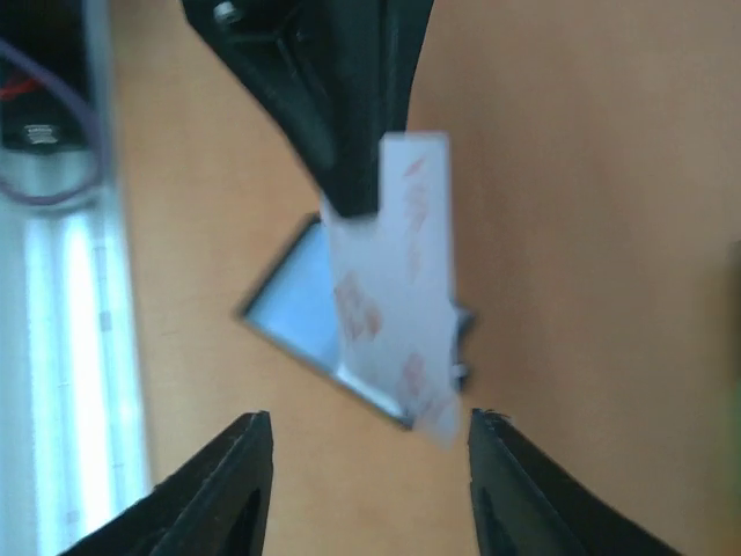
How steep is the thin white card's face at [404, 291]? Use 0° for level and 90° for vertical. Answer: 66°.
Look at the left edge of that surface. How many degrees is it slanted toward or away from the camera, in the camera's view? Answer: 45° away.
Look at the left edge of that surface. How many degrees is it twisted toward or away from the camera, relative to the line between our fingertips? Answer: 46° away.
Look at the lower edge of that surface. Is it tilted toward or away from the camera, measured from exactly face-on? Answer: Away.
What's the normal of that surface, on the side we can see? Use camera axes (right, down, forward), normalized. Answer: x=-0.72, y=0.29, z=-0.63
